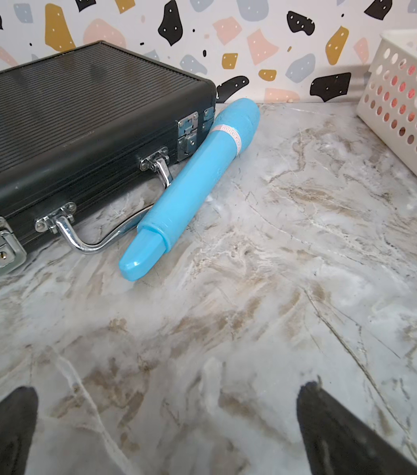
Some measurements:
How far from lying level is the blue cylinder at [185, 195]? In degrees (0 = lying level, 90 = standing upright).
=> 4°
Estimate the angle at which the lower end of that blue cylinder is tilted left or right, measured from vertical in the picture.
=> left by 36°
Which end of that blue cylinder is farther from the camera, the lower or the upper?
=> the upper end
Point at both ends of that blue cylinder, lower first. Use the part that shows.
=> [125, 277] and [253, 102]
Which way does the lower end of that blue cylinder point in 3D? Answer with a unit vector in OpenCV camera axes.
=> (-0.44, 0.70, -0.56)
